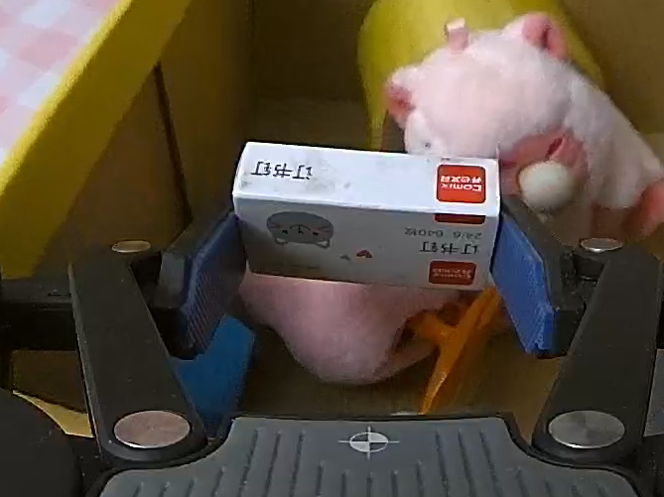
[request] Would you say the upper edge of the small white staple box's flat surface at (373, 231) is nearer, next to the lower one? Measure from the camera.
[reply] Yes
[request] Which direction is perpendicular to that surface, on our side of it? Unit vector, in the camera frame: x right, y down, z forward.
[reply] x=-0.15, y=0.66, z=-0.74
